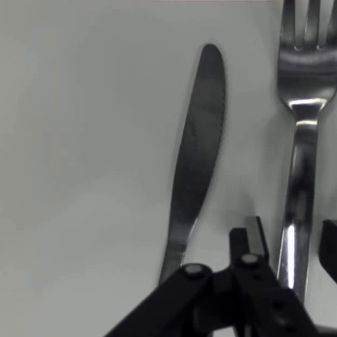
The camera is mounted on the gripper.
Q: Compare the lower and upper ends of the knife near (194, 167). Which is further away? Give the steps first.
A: Ends: lower (169, 284); upper (220, 46)
Axis, upper to lower (right, down, forward): [-0.20, 0.96, 0.19]
Result: Lower
